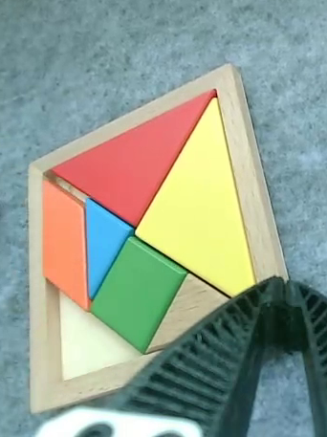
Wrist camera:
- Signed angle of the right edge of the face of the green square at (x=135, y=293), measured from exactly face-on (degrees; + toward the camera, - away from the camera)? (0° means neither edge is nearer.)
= 43
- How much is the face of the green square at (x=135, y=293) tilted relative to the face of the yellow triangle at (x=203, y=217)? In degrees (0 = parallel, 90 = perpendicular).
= 2 degrees
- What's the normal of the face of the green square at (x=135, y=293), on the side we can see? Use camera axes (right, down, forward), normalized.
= [-0.64, -0.24, -0.73]
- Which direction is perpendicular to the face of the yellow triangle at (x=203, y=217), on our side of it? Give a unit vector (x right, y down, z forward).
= [-0.61, -0.26, -0.75]
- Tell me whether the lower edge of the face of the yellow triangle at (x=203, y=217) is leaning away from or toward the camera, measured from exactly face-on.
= toward
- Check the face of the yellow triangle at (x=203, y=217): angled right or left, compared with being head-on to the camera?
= left
